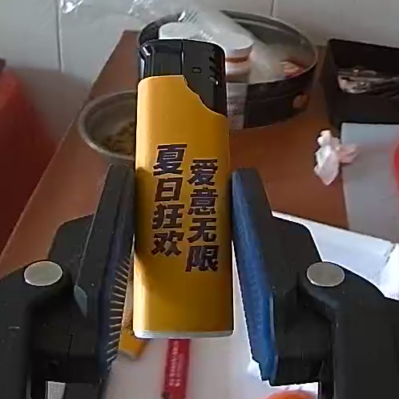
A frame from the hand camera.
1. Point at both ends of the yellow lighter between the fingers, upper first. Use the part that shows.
(179, 29) and (185, 340)
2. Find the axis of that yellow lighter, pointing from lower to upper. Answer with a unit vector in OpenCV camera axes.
[-0.03, -0.98, 0.18]
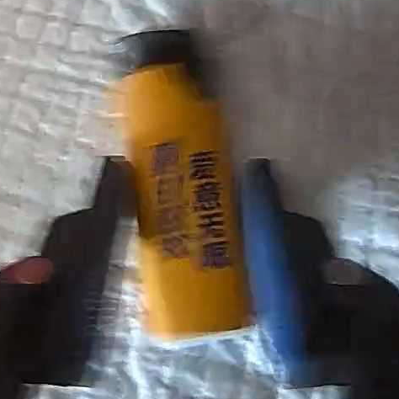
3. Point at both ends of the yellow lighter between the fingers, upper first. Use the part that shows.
(162, 28) and (203, 337)
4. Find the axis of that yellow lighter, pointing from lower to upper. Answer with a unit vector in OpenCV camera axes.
[-0.14, -0.97, 0.21]
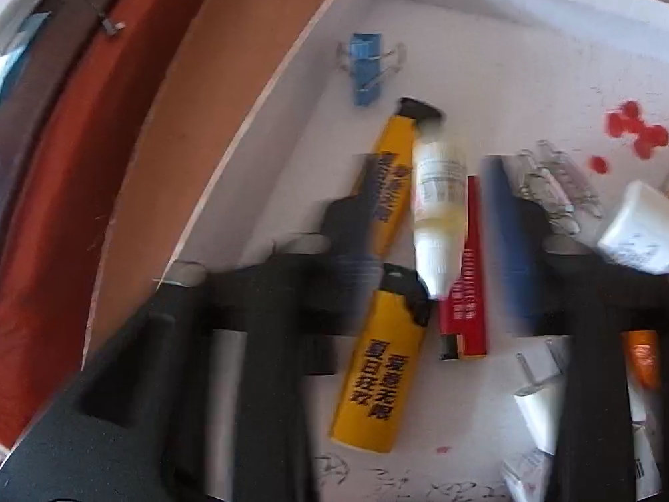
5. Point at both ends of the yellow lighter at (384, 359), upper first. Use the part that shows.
(410, 268) and (358, 448)
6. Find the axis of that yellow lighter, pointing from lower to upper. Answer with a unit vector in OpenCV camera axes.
[0.33, -0.93, 0.18]
